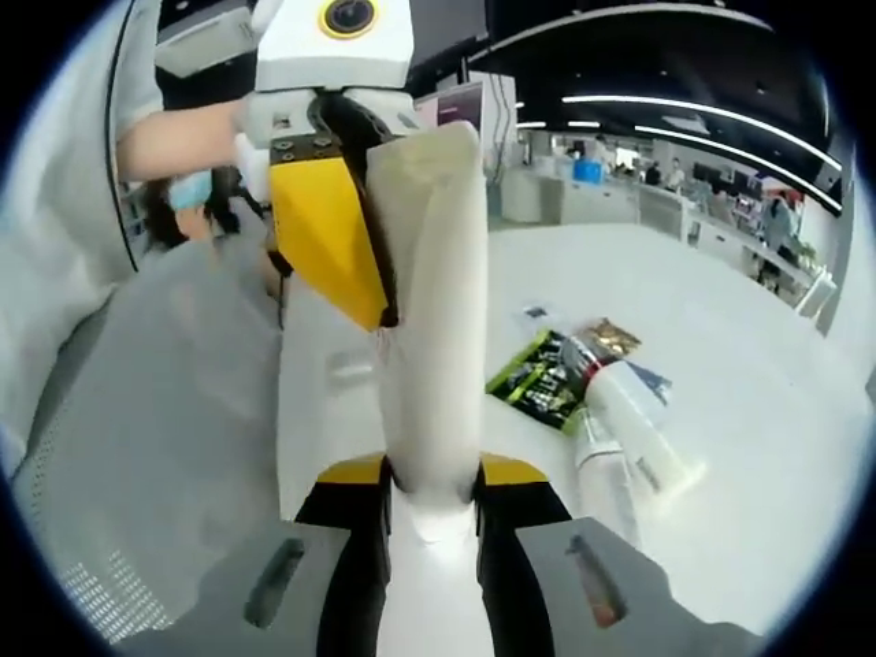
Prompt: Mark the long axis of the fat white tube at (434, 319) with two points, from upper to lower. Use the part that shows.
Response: (433, 122) and (435, 517)

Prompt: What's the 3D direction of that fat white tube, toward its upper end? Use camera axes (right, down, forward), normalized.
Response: (0.00, -0.95, -0.30)

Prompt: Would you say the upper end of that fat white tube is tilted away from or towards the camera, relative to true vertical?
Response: Away from the camera.

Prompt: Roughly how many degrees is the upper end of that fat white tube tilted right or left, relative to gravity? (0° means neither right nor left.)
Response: Right by 4 degrees.

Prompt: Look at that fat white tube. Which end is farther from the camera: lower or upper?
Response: The lower end.

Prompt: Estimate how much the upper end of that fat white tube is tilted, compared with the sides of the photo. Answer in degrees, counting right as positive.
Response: 0

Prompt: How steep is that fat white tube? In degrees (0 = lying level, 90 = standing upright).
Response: 74 degrees.

